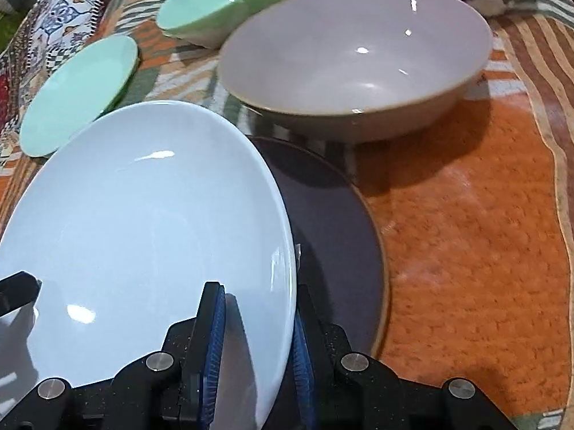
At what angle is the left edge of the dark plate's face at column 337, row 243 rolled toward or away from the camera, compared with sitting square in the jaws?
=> 27° away.
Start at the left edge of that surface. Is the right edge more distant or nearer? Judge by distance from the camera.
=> Nearer.
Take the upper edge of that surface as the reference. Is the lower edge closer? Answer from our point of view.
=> Yes.
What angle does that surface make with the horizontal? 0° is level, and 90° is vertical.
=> 7°.
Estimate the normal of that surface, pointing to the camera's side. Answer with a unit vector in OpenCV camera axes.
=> x=-0.37, y=-0.50, z=-0.78
